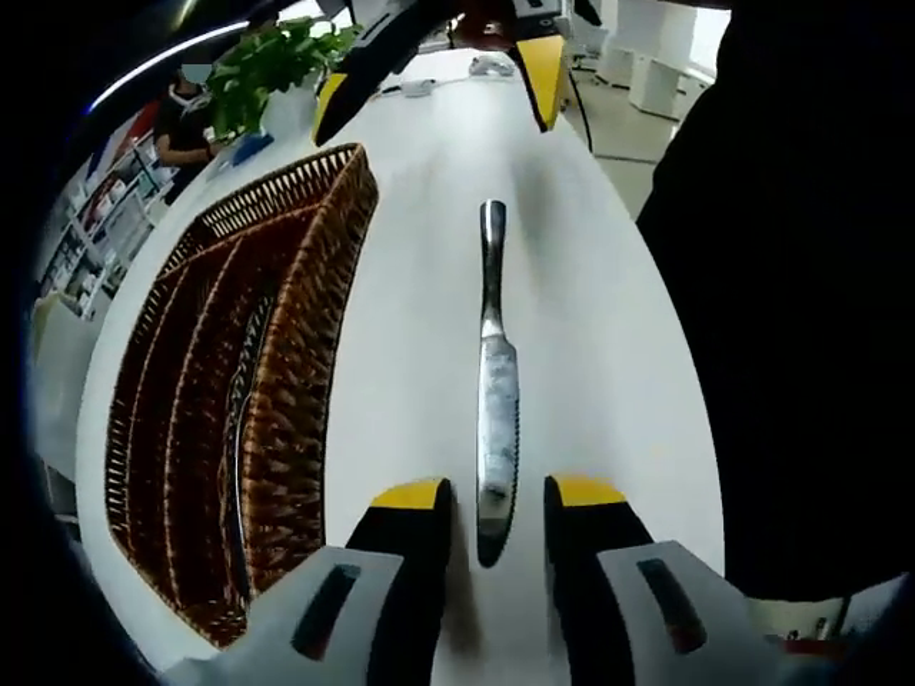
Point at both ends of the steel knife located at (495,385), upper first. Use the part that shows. (491,200) and (497,568)
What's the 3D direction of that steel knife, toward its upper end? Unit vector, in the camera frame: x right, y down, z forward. (0.04, -0.87, 0.50)
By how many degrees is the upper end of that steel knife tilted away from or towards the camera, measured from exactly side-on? away by 33 degrees
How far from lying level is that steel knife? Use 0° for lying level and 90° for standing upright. 1 degree
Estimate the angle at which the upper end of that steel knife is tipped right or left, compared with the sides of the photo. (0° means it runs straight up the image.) left by 1 degree
